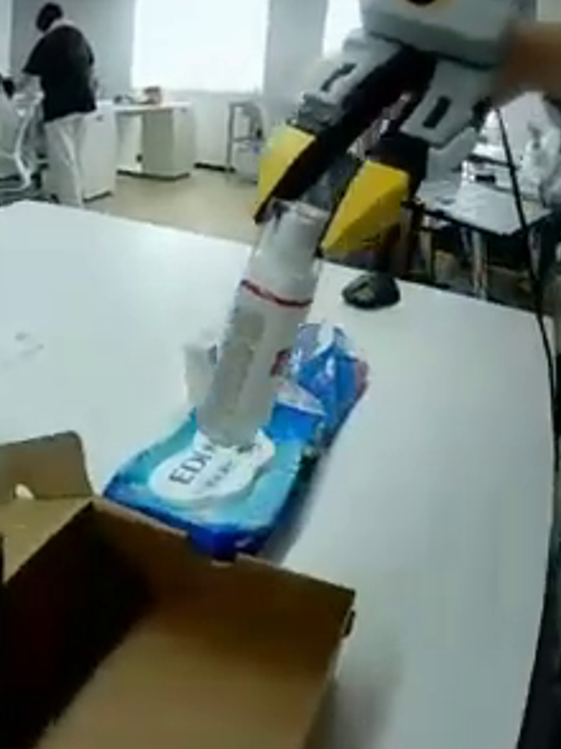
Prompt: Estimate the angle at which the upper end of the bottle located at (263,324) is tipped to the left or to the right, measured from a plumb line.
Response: To the right by 15 deg.

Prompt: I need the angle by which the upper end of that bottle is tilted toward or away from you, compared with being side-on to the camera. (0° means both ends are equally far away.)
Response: Toward me by 11 deg.

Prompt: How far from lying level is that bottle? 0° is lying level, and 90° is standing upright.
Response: 69 deg.

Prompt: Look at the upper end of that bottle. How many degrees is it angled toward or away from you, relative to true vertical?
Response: Away from me by 16 deg.

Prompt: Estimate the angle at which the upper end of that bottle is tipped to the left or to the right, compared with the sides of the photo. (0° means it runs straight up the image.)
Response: To the right by 19 deg.

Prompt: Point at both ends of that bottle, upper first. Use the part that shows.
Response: (305,204) and (222,444)

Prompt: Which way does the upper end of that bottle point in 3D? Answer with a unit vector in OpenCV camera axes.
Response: [0.32, -0.91, -0.26]

